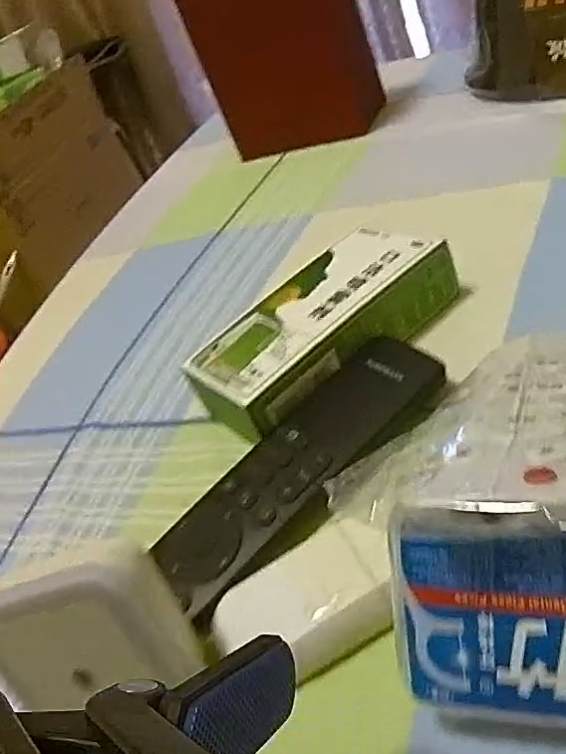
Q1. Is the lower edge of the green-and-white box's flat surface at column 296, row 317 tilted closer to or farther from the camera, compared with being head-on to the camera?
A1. Closer.

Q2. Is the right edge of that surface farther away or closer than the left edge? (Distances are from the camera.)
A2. Closer.

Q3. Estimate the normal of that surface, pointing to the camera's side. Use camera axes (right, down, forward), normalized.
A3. (-0.39, -0.72, -0.57)

